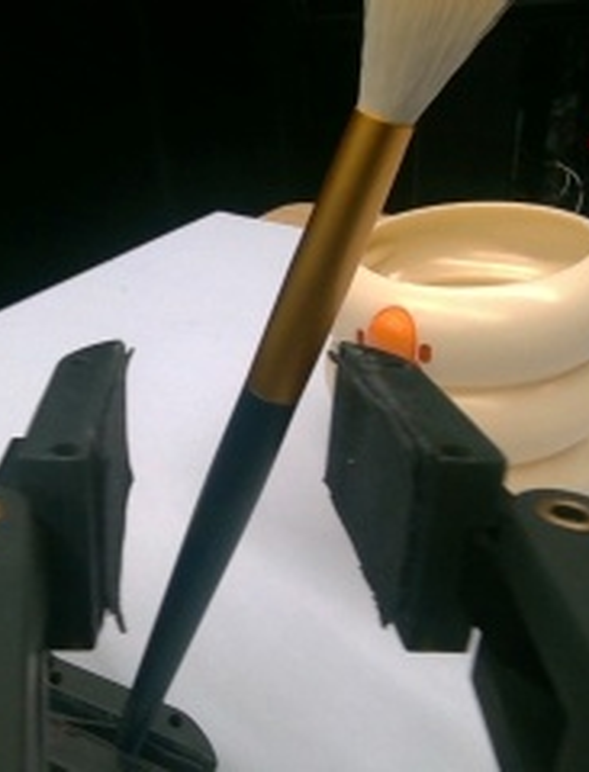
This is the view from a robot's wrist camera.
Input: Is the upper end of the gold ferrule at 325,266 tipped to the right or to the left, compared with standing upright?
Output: right
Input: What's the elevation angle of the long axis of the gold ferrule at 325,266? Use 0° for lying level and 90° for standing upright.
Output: 66 deg
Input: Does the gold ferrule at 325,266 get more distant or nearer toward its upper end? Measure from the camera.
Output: nearer
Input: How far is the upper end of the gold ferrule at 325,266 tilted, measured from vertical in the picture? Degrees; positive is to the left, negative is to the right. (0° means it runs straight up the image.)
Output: -22
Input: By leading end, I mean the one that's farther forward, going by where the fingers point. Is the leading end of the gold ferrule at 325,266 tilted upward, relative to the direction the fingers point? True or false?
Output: false
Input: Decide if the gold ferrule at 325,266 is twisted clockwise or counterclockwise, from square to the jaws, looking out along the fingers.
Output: CW
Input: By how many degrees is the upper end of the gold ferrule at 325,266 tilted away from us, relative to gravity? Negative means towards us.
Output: 1
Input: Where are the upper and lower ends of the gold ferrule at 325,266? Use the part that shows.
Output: 384,118 and 270,402
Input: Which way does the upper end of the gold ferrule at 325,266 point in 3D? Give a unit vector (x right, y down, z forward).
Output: x=0.34, y=-0.81, z=-0.48
